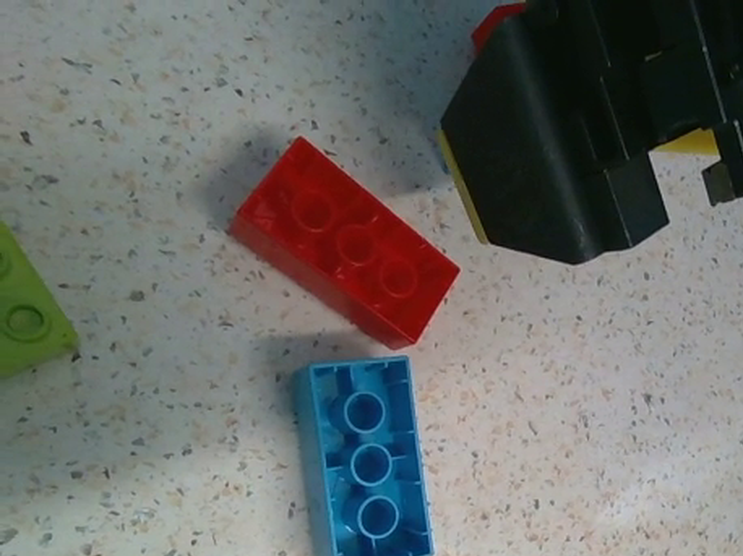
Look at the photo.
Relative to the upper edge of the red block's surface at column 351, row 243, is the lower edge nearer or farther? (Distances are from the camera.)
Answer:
Nearer.
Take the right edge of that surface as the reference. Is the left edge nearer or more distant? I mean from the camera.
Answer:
Nearer.
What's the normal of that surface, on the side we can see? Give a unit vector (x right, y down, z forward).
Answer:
x=0.29, y=-0.19, z=-0.94
